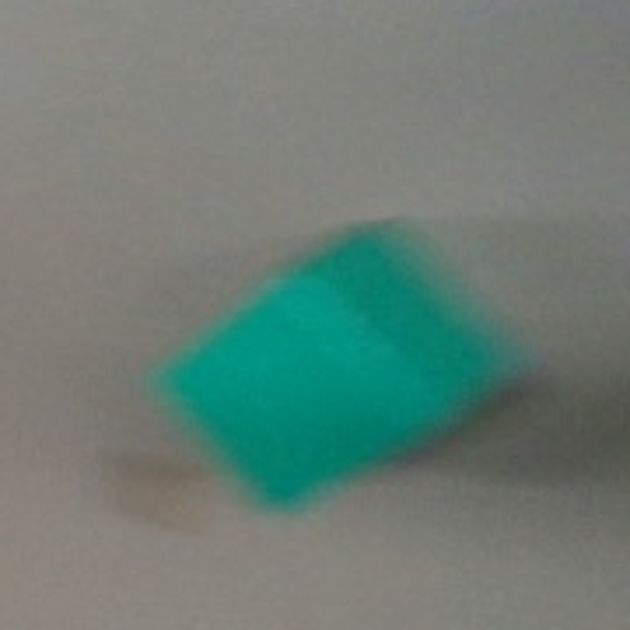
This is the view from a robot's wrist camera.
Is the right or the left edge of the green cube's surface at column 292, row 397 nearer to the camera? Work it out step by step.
Normal (right, down, forward): (-0.38, 0.29, -0.88)
Result: right
